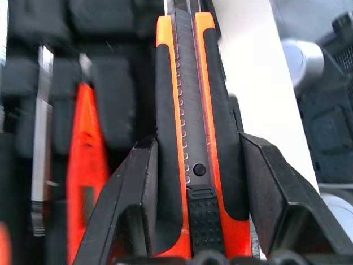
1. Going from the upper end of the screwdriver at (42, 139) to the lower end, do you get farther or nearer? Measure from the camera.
Nearer
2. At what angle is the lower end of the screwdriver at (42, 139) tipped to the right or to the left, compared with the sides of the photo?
Left by 3 deg
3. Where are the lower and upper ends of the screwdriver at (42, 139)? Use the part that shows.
(37, 237) and (46, 46)
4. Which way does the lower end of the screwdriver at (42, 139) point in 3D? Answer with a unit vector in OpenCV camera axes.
x=0.09, y=0.97, z=-0.22
